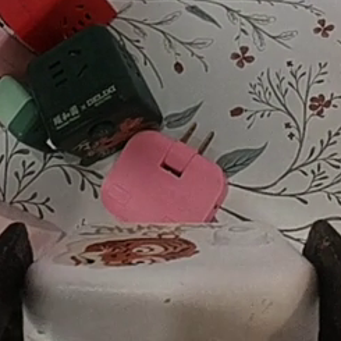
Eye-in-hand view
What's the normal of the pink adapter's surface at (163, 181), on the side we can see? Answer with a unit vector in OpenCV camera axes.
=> (-0.24, -0.18, -0.95)
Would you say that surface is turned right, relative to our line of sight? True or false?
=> false
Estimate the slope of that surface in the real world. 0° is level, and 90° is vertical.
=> 3°
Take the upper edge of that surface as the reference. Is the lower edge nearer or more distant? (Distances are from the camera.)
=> nearer
